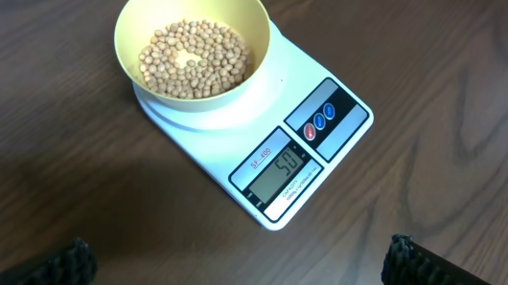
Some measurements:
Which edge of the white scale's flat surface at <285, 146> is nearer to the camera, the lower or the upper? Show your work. Normal (right, down, forward): (0.16, -0.31, -0.94)
Result: lower
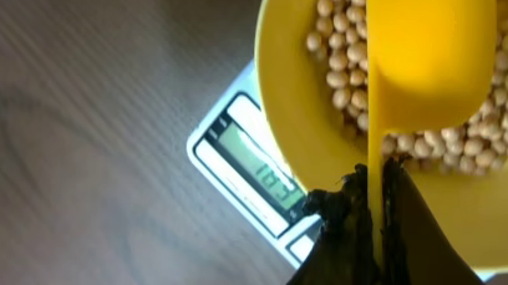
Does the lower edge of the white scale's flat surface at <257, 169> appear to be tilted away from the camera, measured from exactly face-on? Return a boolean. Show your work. Normal (right, down, forward): (-0.50, 0.45, -0.74)
Result: true
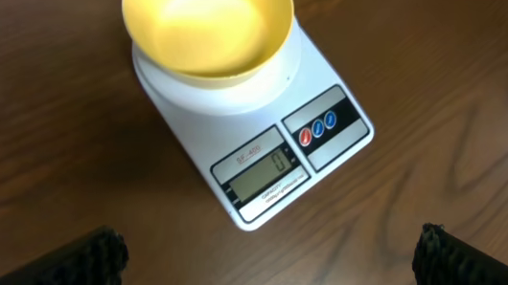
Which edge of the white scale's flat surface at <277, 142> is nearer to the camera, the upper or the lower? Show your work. Normal (right, down, forward): (0.18, -0.17, -0.97)
Result: lower
